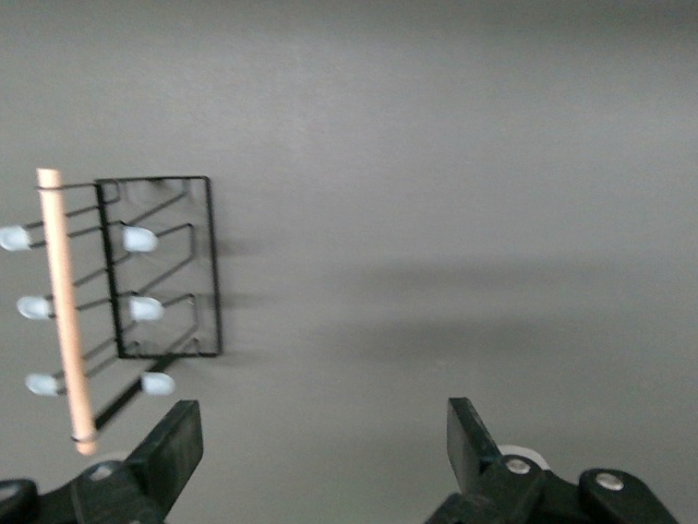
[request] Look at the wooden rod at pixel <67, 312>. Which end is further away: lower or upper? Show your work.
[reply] Ends: lower <87, 455>; upper <47, 169>
Axis, upper to lower (right, down, forward): [-0.08, 0.95, 0.31]
Result: Lower
